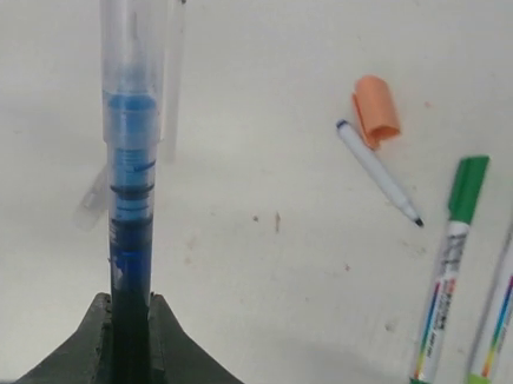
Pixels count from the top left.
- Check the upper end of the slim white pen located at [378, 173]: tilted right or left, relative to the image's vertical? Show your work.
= Ends: upper [337, 122]; lower [421, 227]
Result: left
